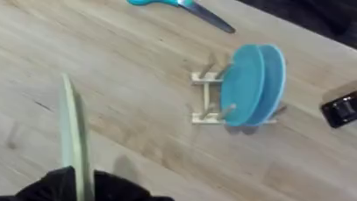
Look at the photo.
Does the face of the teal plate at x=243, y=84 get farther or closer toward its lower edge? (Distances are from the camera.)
Closer

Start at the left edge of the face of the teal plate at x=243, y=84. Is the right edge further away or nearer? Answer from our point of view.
Nearer

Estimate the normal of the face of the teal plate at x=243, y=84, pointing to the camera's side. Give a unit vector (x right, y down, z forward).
(-0.95, -0.12, -0.30)

